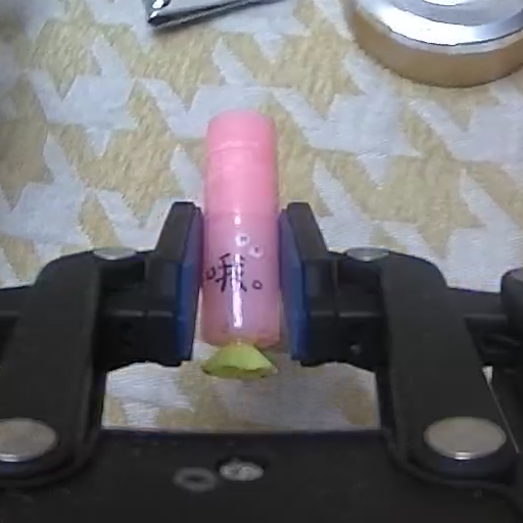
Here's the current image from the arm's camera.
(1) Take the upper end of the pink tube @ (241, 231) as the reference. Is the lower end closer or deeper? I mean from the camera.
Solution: Closer.
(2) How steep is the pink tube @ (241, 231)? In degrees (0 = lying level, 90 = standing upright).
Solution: 6°.
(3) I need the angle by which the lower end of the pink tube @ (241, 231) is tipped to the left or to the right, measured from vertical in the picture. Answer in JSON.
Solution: {"direction": "none", "degrees": 0}
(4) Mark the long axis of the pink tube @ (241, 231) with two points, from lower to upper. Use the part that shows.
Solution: (241, 350) and (240, 111)
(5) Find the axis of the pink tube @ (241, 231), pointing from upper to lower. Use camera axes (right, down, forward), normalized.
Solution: (0.02, 0.89, -0.45)
